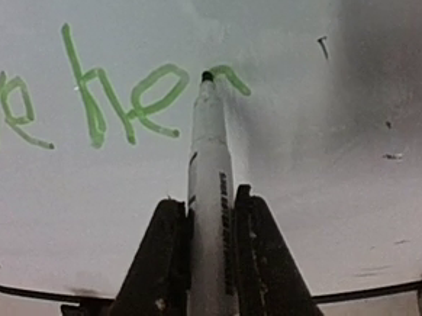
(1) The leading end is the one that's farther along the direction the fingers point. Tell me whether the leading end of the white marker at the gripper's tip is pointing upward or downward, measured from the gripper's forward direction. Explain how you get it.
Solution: Ends: upper [208, 73]; lower [214, 315]
Axis, lower to upper (right, down, forward): (-0.01, -0.51, 0.86)
Fingers: (-0.01, -0.74, 0.67)
Result: downward
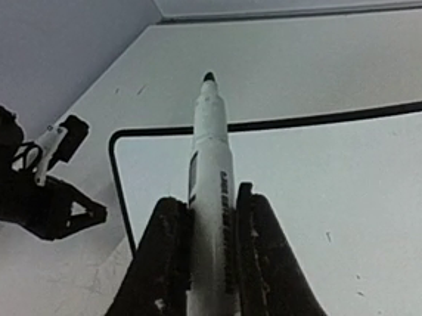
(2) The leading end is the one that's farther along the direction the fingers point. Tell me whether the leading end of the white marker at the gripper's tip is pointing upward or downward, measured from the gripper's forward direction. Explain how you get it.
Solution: Ends: upper [211, 73]; lower [213, 315]
Axis, lower to upper (right, down, forward): (0.00, -0.61, 0.79)
Fingers: (-0.01, -0.75, 0.67)
Result: downward
